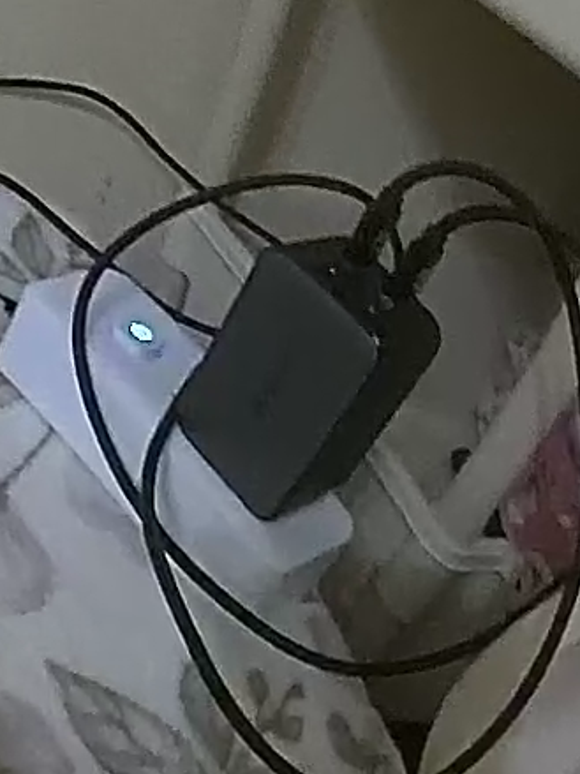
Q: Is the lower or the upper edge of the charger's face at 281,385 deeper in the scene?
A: Lower.
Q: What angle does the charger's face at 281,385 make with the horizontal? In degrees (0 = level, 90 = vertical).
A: 89 degrees.
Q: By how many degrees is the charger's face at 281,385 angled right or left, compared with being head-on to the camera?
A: 32 degrees left.
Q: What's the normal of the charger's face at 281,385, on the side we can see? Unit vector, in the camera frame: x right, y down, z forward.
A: [-0.50, 0.23, -0.83]
